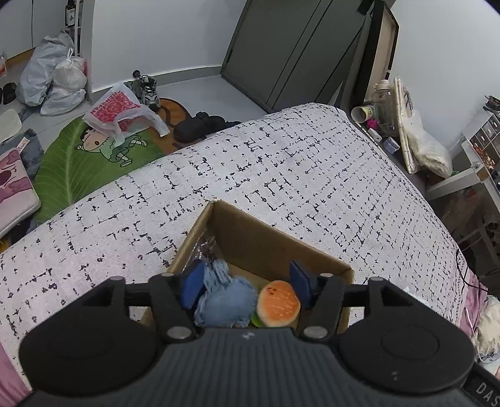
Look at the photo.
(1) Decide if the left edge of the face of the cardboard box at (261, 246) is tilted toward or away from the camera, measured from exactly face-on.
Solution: Away.
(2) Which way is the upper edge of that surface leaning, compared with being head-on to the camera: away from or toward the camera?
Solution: Toward.
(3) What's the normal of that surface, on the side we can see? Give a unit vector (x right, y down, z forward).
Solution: [-0.28, 0.64, -0.71]
